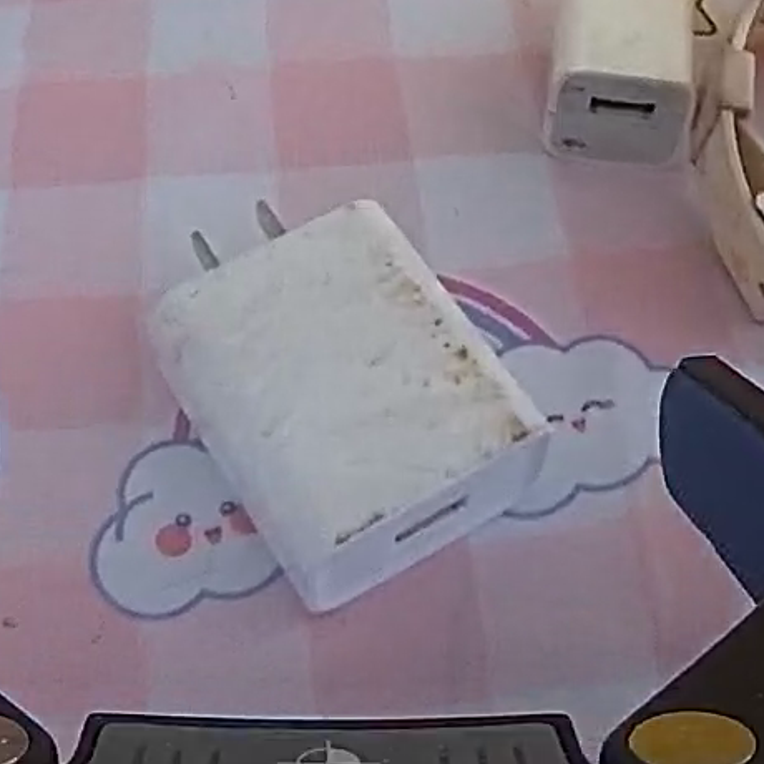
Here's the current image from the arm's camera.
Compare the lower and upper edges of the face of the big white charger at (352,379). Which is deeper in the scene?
Upper
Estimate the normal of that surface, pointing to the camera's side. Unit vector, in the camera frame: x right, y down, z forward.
x=0.00, y=-0.45, z=-0.89
